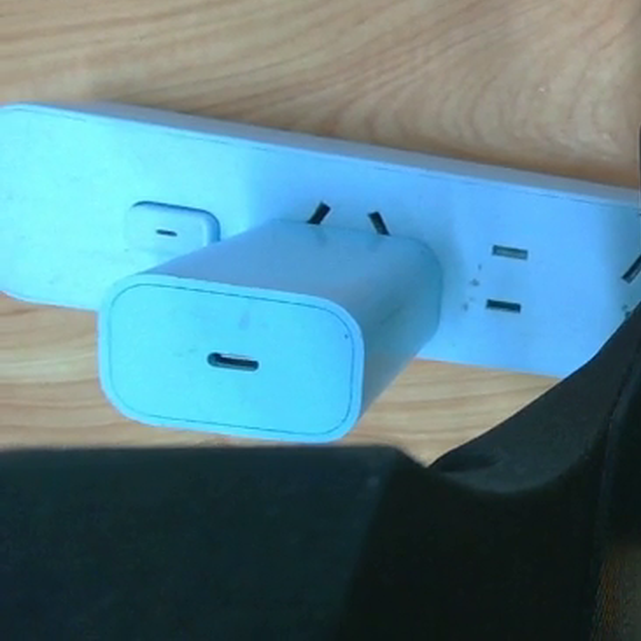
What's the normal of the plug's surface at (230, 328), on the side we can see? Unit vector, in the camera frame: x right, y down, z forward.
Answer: [-0.39, 0.32, -0.86]
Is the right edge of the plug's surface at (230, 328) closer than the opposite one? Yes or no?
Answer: yes
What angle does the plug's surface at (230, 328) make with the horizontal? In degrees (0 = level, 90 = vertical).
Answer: 1°
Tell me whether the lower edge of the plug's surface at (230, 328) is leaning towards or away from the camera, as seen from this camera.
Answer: away from the camera
